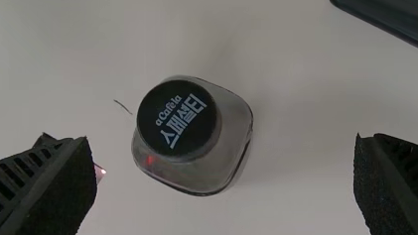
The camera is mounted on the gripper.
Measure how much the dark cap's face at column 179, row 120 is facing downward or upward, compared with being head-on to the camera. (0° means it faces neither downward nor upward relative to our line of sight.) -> up by 11°
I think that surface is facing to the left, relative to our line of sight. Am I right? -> yes
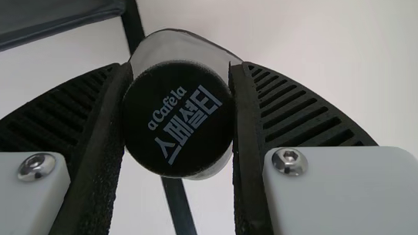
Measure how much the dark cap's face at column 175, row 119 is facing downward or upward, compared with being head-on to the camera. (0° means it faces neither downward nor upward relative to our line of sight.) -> down by 18°
